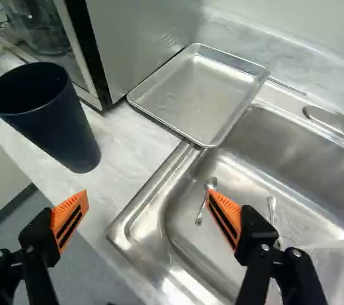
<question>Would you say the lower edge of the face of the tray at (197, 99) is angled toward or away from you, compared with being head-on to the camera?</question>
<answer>toward</answer>
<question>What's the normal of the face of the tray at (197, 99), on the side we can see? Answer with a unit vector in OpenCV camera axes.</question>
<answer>x=0.13, y=-0.52, z=-0.85</answer>
